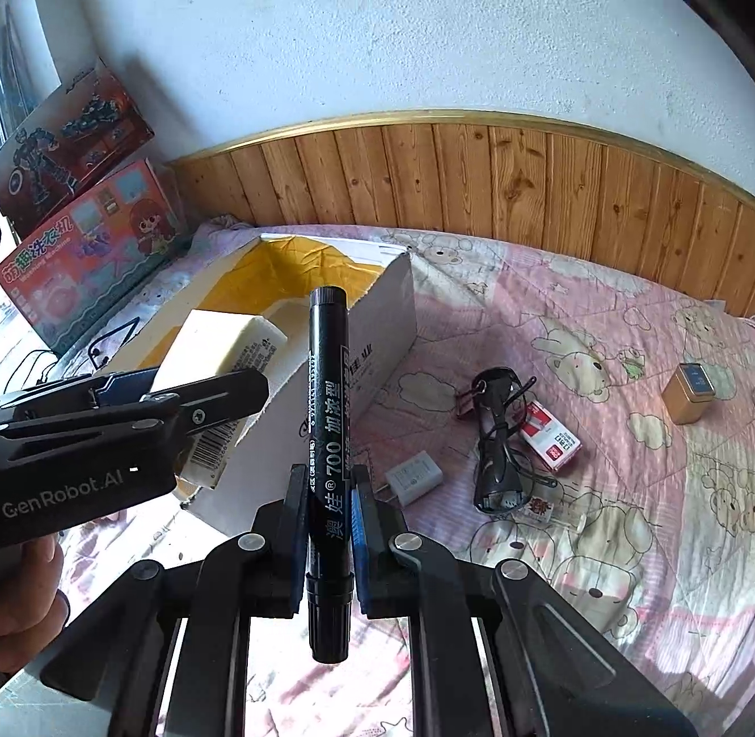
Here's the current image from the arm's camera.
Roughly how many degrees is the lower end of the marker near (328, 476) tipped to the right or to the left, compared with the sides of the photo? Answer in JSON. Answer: {"direction": "right", "degrees": 1}
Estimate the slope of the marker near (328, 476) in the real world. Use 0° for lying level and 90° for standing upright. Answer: 25°.
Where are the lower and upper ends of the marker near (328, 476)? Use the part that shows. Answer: (331, 664) and (325, 285)
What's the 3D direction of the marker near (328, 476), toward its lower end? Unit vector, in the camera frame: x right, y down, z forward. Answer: (0.06, 0.95, -0.31)
